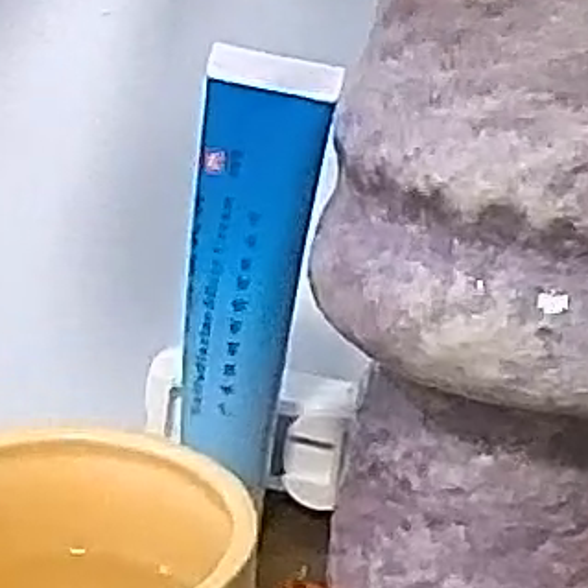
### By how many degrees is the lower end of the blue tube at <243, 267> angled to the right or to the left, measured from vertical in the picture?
8 deg to the left

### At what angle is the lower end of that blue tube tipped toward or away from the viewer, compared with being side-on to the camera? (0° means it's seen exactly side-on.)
15 deg away from the viewer

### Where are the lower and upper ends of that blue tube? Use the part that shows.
<219, 488> and <281, 49>

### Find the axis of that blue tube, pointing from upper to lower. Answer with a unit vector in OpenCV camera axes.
x=-0.11, y=0.96, z=0.27

